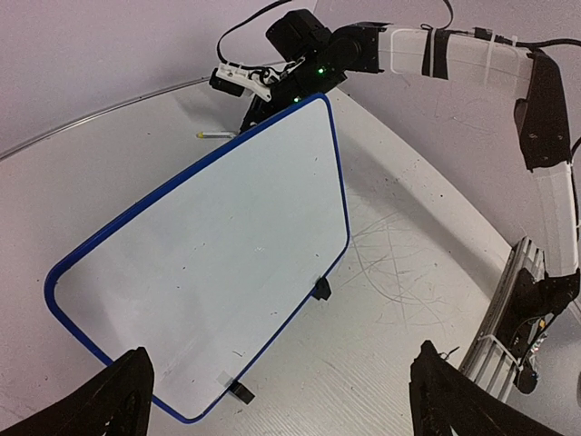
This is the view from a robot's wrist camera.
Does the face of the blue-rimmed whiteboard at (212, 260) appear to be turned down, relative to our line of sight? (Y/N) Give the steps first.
Normal (right, down, forward): x=0.77, y=0.21, z=-0.60
Result: Y
